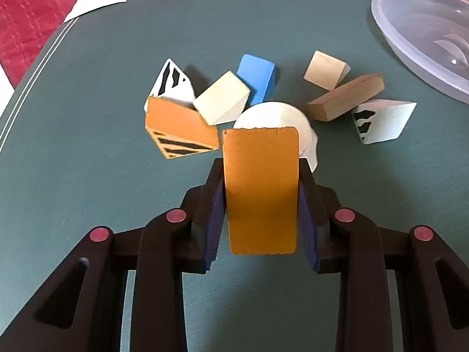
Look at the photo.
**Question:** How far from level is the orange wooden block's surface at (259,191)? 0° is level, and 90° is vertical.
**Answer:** 48°.

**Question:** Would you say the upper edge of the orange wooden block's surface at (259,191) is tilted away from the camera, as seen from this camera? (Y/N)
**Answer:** N

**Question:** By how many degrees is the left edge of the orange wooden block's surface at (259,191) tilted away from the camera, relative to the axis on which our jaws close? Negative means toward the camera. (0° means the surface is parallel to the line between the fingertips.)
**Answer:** 1

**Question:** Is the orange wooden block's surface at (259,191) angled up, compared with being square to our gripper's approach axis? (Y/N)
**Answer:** Y

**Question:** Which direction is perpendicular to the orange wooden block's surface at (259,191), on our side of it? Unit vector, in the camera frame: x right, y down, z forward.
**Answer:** [-0.11, 0.37, -0.92]

